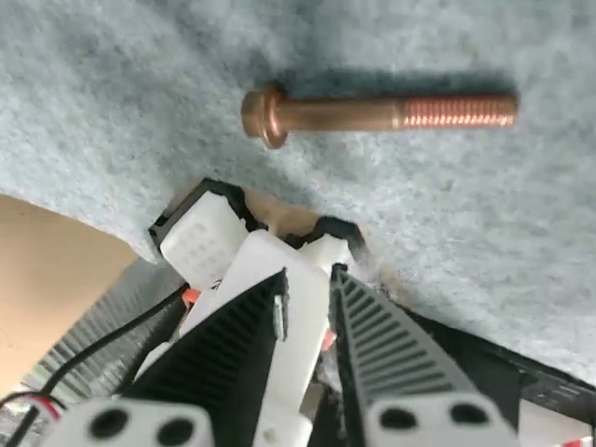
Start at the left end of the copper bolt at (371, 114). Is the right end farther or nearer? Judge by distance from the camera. Nearer.
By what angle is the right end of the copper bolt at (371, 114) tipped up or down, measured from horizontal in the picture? Up by 1°.
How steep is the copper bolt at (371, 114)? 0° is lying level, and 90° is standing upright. 1°.
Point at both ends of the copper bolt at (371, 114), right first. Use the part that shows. (516, 111) and (241, 117)
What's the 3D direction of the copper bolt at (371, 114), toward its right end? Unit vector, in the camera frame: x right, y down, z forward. (0.91, 0.08, -0.40)
